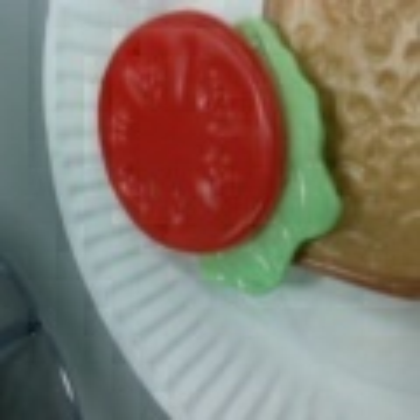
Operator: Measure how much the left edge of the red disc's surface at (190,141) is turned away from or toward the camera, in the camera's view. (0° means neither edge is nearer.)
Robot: away from the camera by 43 degrees
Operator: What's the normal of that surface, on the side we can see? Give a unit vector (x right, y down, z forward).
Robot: [-0.66, 0.16, -0.74]
